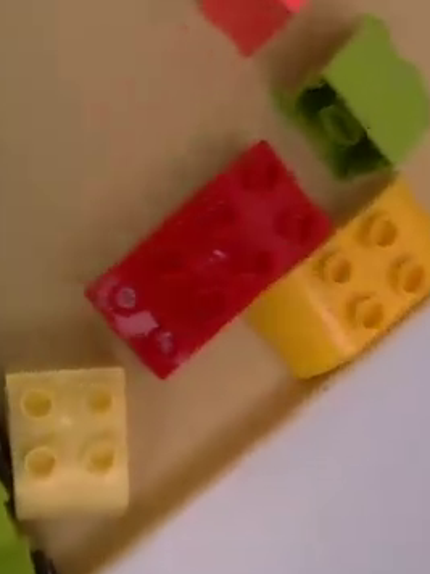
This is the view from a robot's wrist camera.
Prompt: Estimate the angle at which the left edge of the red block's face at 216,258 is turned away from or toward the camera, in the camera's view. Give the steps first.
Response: Normal (right, down, forward): [0.25, 0.02, -0.97]
Result: 14° toward the camera

